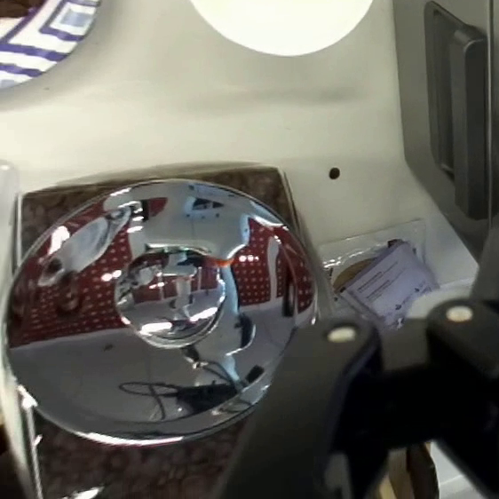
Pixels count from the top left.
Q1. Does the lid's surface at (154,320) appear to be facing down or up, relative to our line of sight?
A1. down

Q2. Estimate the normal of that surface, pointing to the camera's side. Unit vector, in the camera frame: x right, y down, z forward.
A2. x=-0.02, y=0.10, z=-0.99

